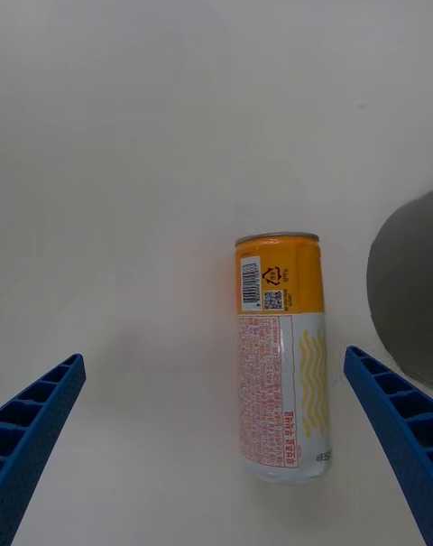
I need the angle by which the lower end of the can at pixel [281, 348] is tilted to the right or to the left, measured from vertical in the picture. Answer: 0 deg
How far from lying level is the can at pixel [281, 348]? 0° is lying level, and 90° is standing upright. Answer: 1 deg
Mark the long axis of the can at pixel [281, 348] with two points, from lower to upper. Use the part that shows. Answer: [282, 483] and [280, 232]
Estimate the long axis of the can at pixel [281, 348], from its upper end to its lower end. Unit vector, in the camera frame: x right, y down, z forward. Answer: x=-0.02, y=0.99, z=-0.11
